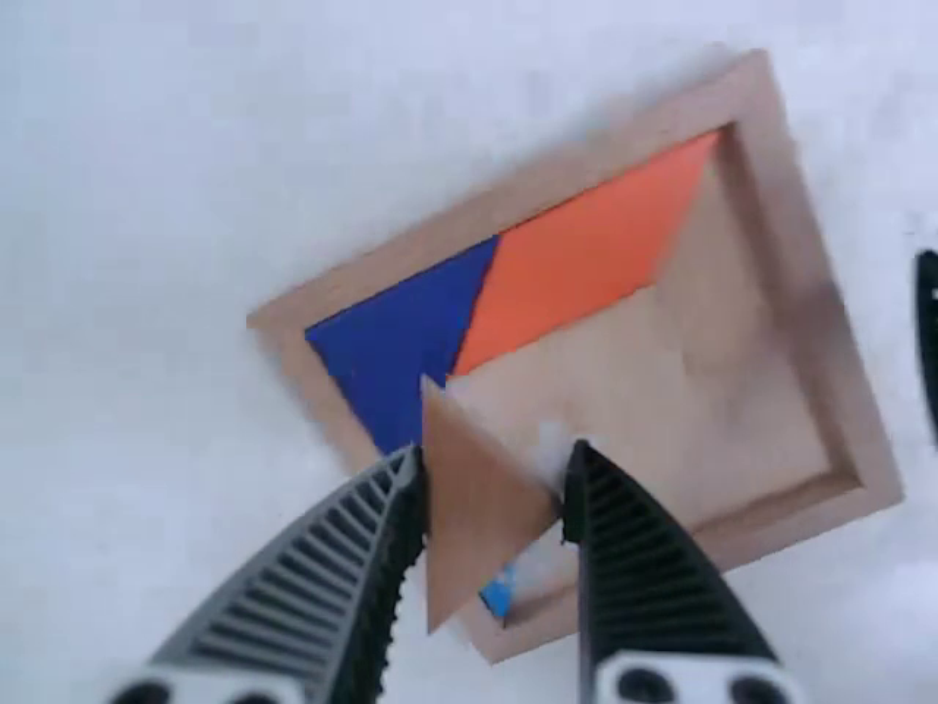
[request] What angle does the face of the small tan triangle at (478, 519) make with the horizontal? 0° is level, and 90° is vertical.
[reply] 12°
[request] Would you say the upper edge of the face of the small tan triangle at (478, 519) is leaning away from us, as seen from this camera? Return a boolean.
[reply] false
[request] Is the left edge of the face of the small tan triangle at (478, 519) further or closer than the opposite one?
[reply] closer
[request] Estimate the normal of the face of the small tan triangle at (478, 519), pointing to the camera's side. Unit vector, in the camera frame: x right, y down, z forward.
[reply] x=0.16, y=0.33, z=-0.93
